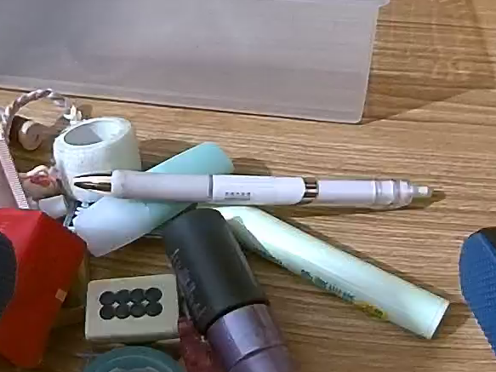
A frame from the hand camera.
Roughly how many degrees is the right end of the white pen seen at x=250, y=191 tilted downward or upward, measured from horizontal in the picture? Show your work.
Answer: Ends: right x=430, y=192; left x=71, y=180
Result: 2 degrees down
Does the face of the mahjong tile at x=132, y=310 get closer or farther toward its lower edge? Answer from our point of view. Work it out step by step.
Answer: Normal (right, down, forward): (-0.04, -0.66, -0.75)
Result: closer
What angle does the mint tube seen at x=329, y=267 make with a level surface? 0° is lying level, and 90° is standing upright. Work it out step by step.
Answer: Ends: left x=218, y=206; right x=442, y=323
Axis, right to left (right, down, forward): (-0.81, -0.43, 0.39)
Up: (-0.06, -0.66, -0.75)
Result: 2 degrees
